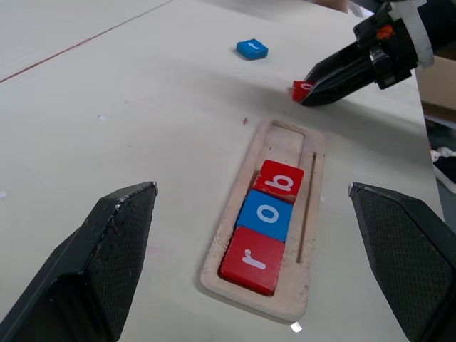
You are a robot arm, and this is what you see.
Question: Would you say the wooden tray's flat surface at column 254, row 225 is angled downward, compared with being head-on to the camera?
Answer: no

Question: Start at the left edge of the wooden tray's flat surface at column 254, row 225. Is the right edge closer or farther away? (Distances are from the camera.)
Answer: farther away

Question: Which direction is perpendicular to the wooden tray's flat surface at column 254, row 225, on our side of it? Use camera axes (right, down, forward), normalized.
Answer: (0.26, -0.65, -0.72)

